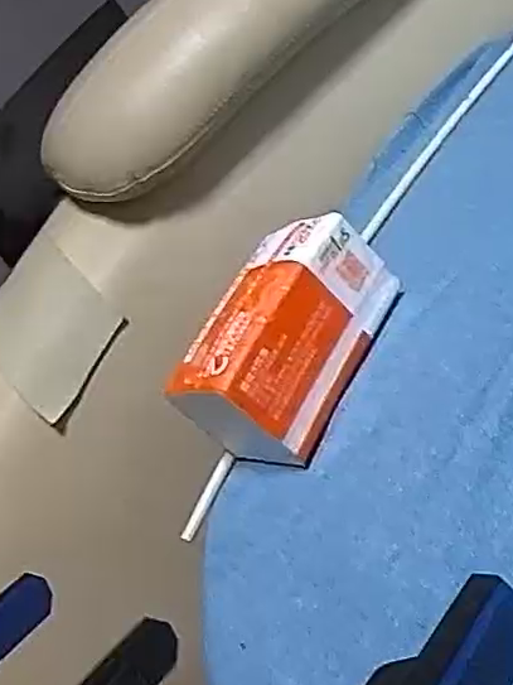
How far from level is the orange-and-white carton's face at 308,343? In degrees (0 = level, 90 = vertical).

90°.

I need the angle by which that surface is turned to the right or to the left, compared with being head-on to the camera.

33° right.

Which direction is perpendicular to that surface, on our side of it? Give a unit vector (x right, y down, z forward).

[0.49, -0.06, -0.87]

